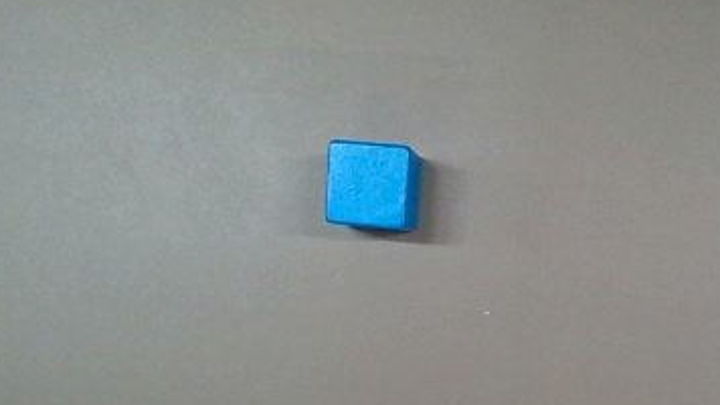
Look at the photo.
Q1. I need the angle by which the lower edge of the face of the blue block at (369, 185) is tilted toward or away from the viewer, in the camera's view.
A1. 4 degrees toward the viewer

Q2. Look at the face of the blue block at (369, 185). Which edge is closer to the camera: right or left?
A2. the right edge

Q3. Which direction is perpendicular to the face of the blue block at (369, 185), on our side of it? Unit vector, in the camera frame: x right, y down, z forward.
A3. [-0.19, -0.05, -0.98]

